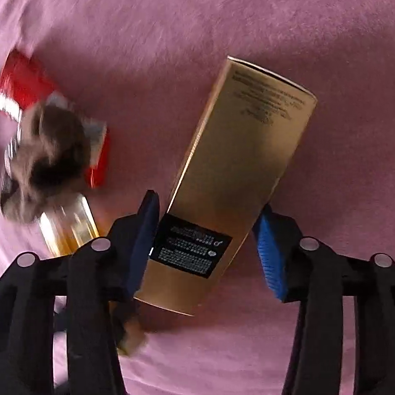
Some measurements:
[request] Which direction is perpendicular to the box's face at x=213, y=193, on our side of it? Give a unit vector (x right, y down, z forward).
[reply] [-0.07, 0.42, -0.90]
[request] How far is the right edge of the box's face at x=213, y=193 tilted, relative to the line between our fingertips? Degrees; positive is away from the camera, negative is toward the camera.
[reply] -3
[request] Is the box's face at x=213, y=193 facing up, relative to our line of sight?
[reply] no
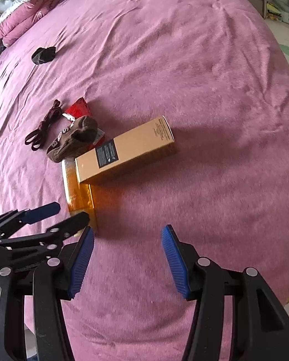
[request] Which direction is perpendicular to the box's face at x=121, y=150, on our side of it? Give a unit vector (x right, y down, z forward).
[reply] [-0.32, -0.14, -0.93]
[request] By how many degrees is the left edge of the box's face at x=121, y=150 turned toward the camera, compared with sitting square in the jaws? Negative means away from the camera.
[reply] -25
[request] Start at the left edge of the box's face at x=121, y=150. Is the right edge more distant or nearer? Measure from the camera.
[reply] nearer
